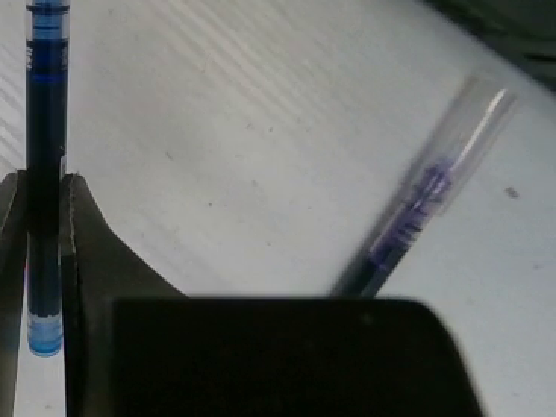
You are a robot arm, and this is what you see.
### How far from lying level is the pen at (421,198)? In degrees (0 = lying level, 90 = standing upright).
5°

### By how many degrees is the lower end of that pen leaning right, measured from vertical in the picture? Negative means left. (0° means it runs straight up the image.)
-35

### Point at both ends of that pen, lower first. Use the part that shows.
(347,303) and (500,85)

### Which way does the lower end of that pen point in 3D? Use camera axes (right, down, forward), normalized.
[-0.55, 0.83, 0.05]

